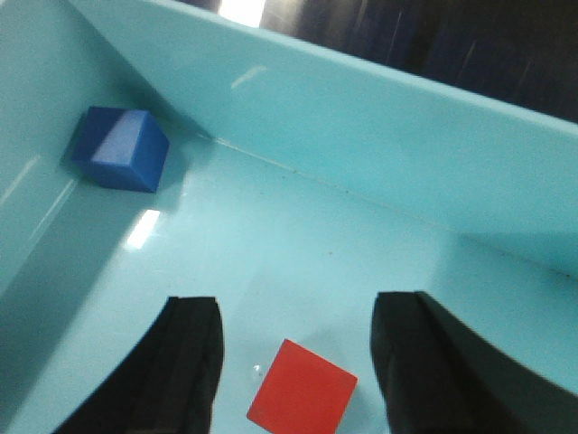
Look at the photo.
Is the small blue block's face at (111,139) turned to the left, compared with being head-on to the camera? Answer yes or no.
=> Yes.
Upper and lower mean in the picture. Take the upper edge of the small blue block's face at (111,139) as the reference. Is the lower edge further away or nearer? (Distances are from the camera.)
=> Nearer.
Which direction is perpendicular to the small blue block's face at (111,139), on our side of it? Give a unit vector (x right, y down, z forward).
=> x=-0.09, y=-0.38, z=-0.92
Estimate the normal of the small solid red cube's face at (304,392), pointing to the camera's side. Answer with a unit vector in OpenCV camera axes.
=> x=-0.07, y=-0.37, z=-0.93
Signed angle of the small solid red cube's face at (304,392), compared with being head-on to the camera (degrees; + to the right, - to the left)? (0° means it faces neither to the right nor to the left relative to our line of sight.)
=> -2
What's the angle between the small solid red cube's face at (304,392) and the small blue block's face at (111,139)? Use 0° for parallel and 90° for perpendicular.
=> 2°.
